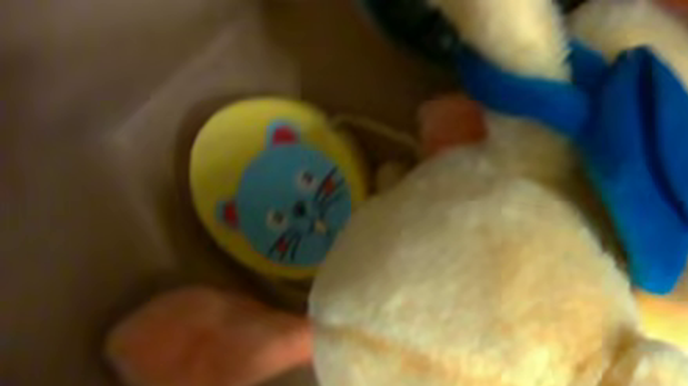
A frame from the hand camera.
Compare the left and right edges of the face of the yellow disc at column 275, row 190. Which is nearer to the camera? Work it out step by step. Normal (right, down, forward): x=-0.29, y=0.16, z=-0.94
Result: Right
